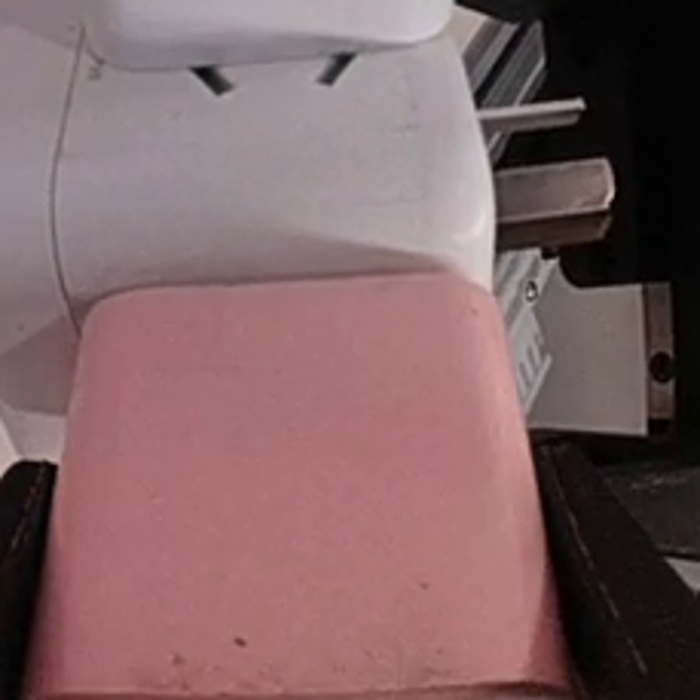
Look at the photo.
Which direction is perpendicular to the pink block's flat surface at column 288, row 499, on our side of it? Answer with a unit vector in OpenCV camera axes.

(-0.05, -0.66, -0.75)

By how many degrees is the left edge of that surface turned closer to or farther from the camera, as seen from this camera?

farther by 6°

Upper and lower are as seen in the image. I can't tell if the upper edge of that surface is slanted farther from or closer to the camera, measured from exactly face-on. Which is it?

farther

